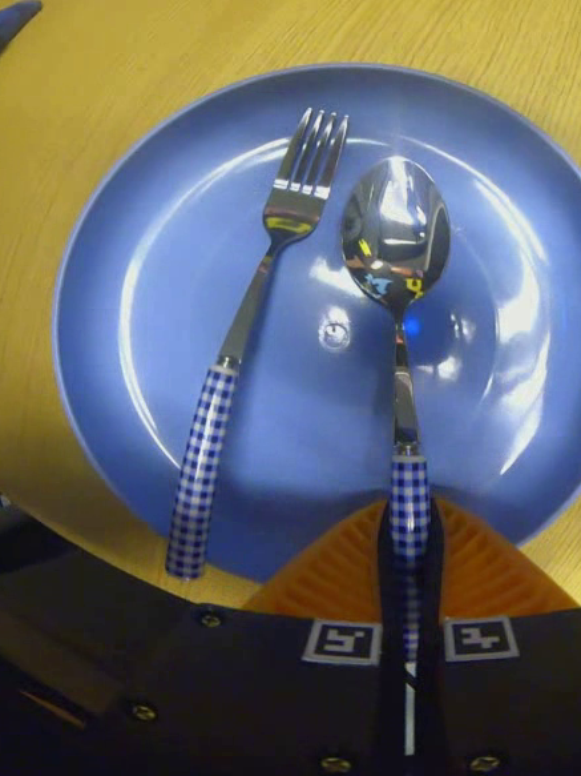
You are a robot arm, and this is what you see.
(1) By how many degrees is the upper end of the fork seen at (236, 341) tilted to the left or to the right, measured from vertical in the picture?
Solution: 19° to the right
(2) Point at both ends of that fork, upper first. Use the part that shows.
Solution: (340, 114) and (179, 577)
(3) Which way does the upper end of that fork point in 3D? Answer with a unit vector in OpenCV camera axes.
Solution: x=0.26, y=-0.96, z=0.04
